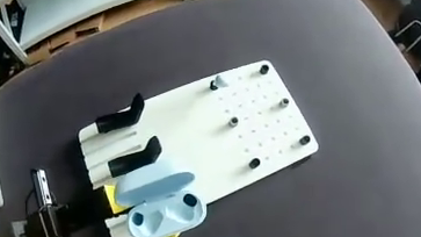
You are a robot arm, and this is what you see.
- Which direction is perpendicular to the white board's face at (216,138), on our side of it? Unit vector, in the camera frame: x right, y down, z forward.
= (0.07, -0.41, -0.91)
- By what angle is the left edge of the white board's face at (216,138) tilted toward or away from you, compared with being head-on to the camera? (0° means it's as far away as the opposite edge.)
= Toward me by 5°
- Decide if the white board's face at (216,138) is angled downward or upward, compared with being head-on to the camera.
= Upward
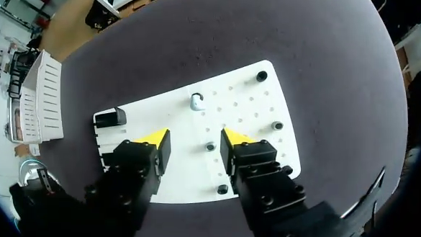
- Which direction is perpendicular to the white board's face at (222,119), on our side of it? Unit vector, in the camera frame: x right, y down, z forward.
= (-0.16, 0.03, -0.99)
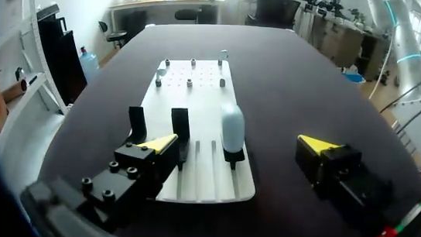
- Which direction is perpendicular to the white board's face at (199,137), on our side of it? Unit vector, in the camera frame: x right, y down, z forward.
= (-0.01, -0.68, -0.73)
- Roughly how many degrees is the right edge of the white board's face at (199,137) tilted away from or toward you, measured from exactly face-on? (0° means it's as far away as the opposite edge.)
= Toward me by 5°
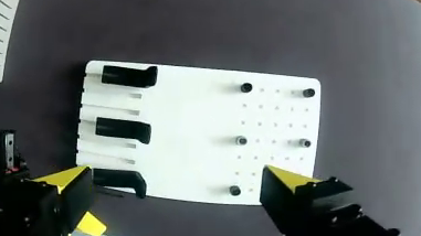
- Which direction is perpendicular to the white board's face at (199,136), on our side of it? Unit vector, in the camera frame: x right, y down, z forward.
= (0.04, 0.01, -1.00)
